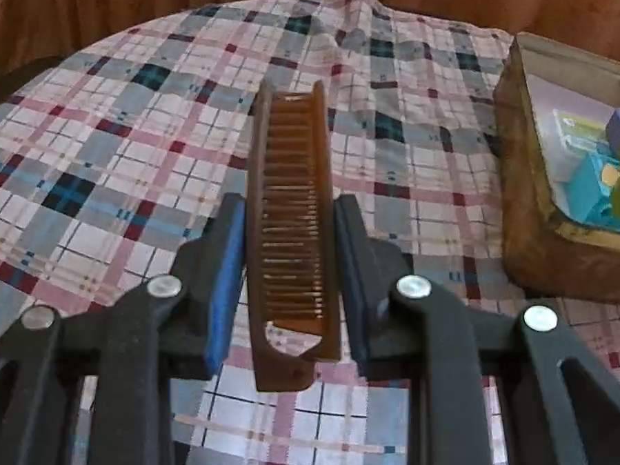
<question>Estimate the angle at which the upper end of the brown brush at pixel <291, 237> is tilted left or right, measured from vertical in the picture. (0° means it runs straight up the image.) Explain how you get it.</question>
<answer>Ends: upper <285, 81>; lower <298, 391>
Result: 2° left</answer>
